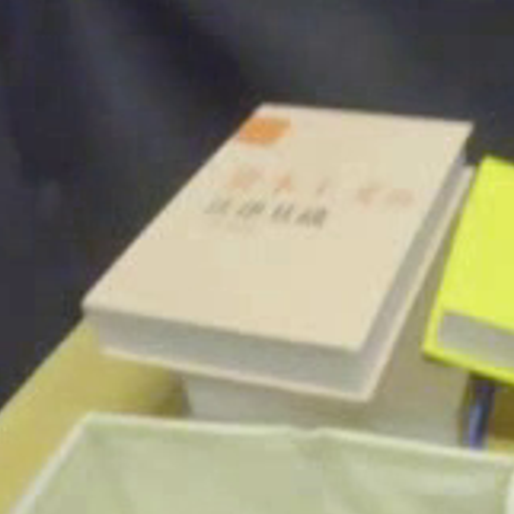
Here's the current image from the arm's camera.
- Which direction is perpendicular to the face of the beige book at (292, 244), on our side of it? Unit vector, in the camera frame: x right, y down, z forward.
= [-0.14, -0.81, -0.57]
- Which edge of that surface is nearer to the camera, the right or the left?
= Right.
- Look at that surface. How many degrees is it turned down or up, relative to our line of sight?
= Up by 55 degrees.
